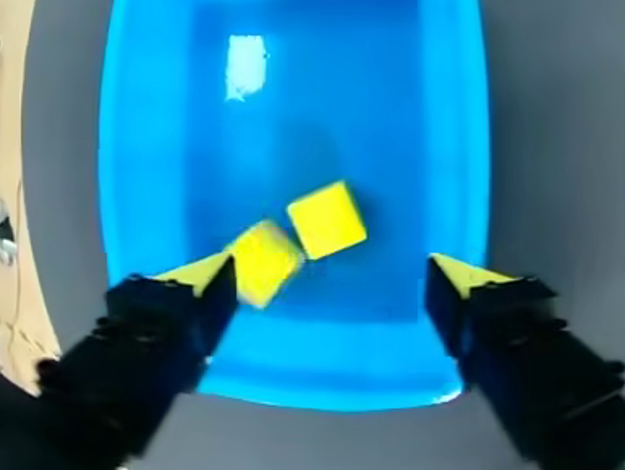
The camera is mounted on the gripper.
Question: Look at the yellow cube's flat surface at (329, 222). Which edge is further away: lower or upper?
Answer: lower

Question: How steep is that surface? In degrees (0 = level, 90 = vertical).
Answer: 2°

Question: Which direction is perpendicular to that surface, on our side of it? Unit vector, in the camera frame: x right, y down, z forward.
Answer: x=-0.10, y=0.23, z=-0.97

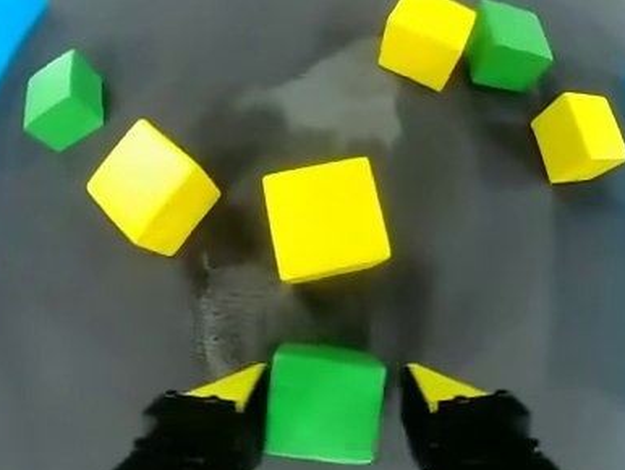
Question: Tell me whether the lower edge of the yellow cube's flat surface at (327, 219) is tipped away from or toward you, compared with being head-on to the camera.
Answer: toward

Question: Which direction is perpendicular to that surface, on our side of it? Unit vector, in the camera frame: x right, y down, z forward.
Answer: x=0.00, y=-0.20, z=-0.98

